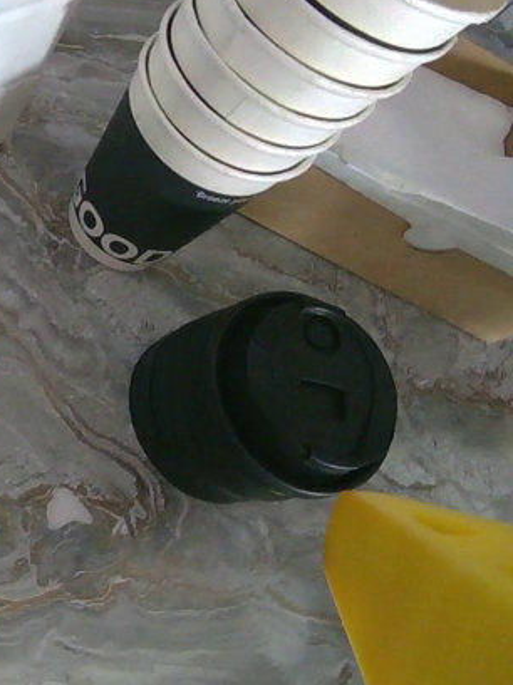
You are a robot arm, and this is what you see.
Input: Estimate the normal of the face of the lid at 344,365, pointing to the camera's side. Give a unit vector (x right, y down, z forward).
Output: x=0.52, y=-0.34, z=-0.79
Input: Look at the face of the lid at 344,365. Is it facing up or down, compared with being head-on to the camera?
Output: Up.
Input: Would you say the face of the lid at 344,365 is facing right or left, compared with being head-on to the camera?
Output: Right.
